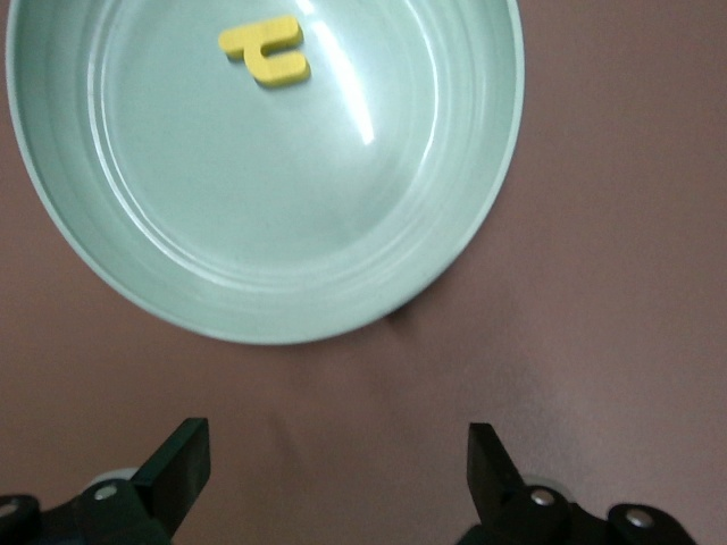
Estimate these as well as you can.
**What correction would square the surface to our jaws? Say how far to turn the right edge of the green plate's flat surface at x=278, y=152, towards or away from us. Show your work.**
Normal (right, down, forward): [-0.07, 0.11, -0.99]
Line between the fingertips: [1.00, -0.02, -0.01]
Result: turn it away from us by 3°

